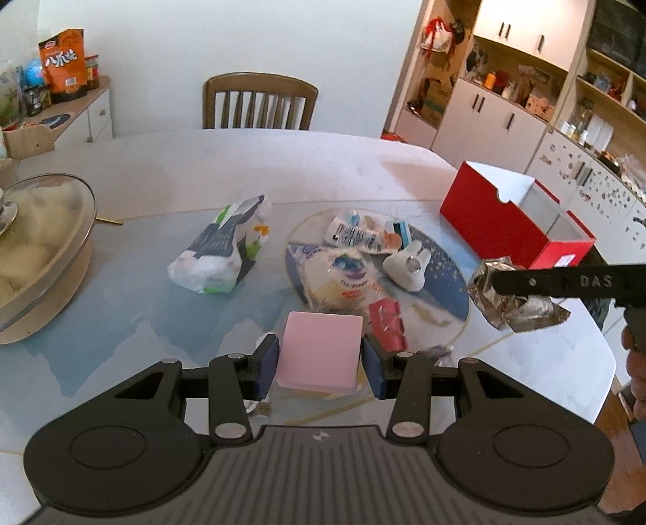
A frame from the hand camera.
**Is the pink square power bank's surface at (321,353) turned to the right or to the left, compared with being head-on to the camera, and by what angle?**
7° left.

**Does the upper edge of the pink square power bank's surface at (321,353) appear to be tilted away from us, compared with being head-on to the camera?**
Yes.

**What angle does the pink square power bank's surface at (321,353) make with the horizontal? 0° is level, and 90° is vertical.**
21°.

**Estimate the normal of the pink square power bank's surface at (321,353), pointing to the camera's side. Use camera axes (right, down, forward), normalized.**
[-0.12, -0.60, -0.79]

